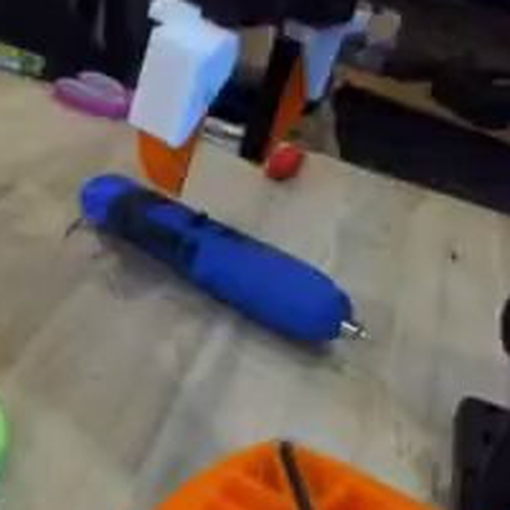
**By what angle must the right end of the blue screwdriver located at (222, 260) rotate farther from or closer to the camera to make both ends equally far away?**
turn it farther from the camera by 27 deg

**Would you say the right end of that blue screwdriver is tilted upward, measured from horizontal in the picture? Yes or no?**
no

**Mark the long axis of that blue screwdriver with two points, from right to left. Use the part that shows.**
(363, 337) and (84, 185)

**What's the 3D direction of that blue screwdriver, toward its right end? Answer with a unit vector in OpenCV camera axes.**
x=0.80, y=0.44, z=-0.41

